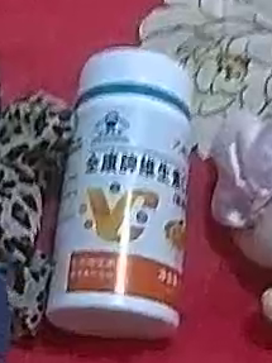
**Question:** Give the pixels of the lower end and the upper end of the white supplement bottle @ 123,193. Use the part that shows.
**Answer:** 112,338 and 137,48

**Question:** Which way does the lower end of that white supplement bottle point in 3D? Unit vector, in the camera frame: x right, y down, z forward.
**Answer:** [-0.07, 0.91, -0.41]

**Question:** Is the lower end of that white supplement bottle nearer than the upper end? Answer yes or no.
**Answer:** Yes

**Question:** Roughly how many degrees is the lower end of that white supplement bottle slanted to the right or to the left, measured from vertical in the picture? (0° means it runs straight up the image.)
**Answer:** Left by 5 degrees

